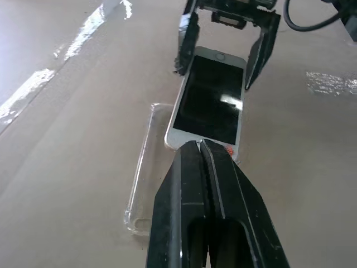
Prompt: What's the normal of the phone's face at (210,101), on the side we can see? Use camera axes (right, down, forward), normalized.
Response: x=0.10, y=-0.49, z=-0.87

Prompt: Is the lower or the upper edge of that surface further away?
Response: The upper edge.

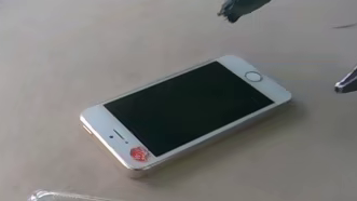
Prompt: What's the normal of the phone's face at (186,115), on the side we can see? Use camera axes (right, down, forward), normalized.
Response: x=0.15, y=-0.80, z=-0.59

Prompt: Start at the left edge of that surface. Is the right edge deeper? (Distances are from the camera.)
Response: Yes.

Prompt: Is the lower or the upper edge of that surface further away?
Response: The upper edge.

